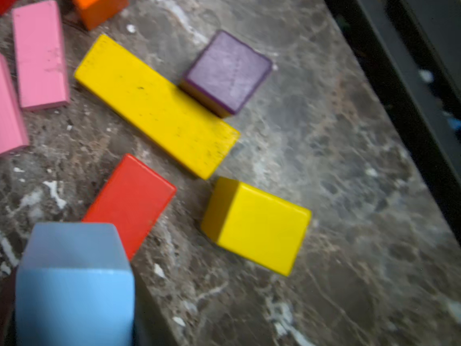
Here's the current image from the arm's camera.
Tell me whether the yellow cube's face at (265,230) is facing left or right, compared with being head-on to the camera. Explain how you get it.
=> Normal (right, down, forward): x=0.32, y=0.07, z=-0.94
Result: Right
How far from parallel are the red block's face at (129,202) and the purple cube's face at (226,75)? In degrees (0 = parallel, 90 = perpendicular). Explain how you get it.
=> Normal (right, down, forward): x=0.31, y=0.06, z=-0.95
Other normal: x=0.32, y=0.08, z=-0.94
Result: 1 degree
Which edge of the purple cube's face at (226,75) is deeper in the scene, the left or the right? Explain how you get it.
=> Normal (right, down, forward): x=0.32, y=0.08, z=-0.94
Result: Right
